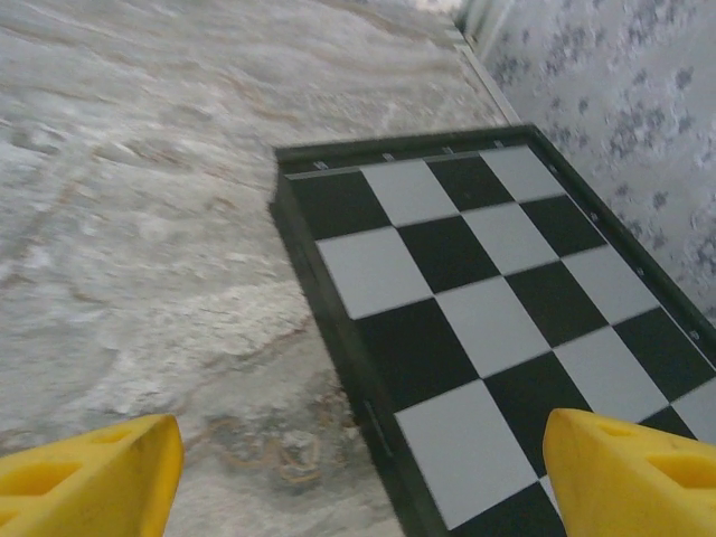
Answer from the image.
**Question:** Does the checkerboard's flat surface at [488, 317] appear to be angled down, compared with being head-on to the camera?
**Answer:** no

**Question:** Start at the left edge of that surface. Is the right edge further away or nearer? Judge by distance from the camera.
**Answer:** further away

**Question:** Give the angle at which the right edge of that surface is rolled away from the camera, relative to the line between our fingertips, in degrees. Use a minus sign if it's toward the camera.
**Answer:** 14

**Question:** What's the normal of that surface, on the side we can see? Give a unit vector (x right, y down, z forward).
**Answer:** x=0.23, y=-0.57, z=-0.79

